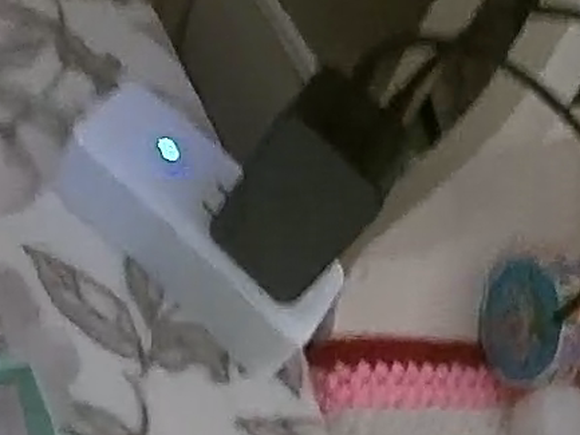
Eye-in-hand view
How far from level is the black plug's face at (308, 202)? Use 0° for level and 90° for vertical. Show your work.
Normal (right, down, forward): [-0.40, 0.54, -0.74]
Up: [0.48, -0.59, -0.65]
Result: 88 deg.
